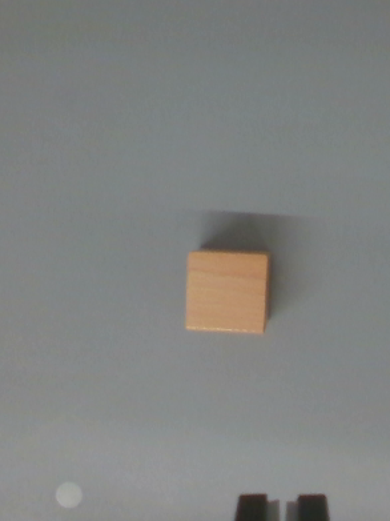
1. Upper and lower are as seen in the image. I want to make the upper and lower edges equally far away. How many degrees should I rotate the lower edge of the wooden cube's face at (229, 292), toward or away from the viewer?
turn it toward the viewer by 6 degrees
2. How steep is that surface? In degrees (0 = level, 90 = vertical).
2 degrees
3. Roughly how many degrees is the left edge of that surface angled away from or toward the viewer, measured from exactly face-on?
away by 7 degrees
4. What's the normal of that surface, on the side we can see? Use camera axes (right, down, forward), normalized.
x=-0.16, y=0.07, z=-0.98
